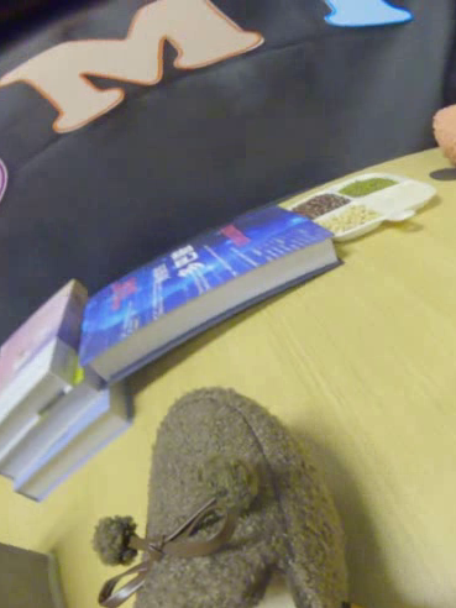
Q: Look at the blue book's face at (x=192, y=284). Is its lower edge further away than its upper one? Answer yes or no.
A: no
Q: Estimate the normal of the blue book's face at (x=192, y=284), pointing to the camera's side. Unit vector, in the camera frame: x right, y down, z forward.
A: x=-0.42, y=-0.77, z=-0.48
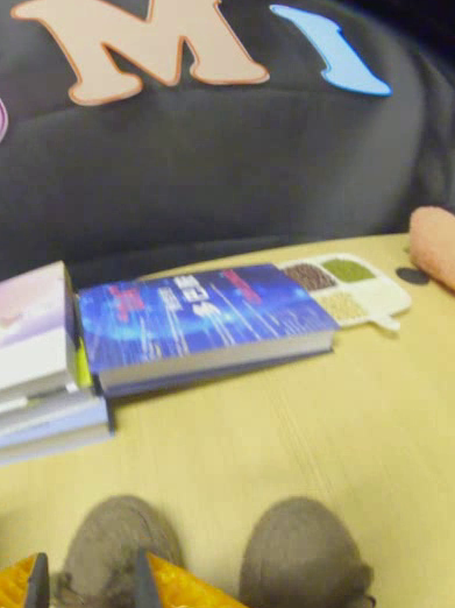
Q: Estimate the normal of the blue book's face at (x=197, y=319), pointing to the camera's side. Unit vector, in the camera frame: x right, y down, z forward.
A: x=0.02, y=-0.86, z=-0.52
